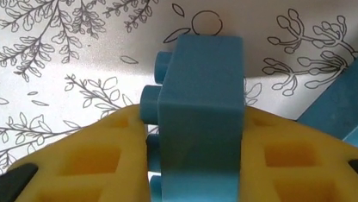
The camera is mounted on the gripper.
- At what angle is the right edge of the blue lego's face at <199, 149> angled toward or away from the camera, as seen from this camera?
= 8° toward
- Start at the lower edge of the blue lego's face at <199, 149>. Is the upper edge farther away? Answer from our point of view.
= no
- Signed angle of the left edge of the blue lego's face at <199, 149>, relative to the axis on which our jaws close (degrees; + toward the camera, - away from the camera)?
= -7
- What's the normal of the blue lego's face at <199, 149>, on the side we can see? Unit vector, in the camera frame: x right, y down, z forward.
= (-0.14, 0.62, -0.77)
